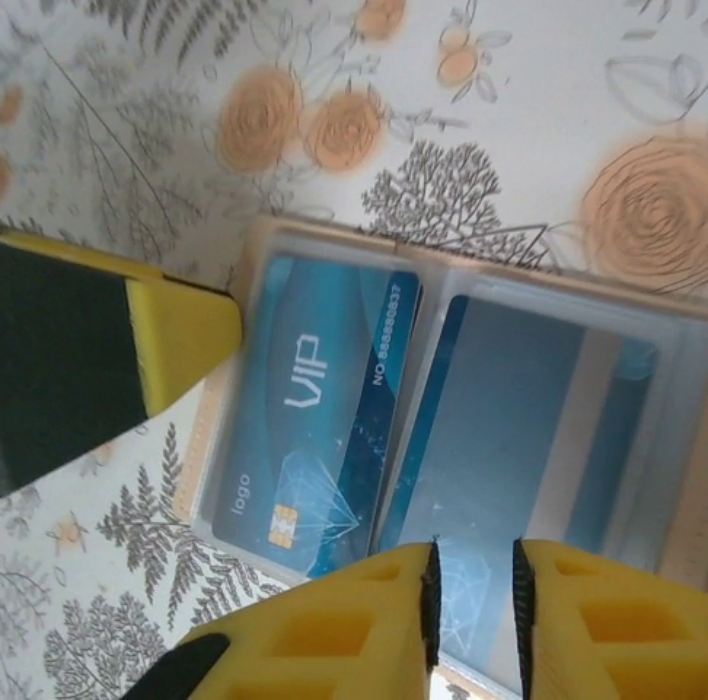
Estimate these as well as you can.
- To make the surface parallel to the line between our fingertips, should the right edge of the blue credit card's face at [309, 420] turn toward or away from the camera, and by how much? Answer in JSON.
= {"turn": "away", "degrees": 22}
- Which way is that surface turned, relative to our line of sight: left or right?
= left
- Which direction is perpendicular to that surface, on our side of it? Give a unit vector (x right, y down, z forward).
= x=-0.56, y=-0.12, z=-0.82
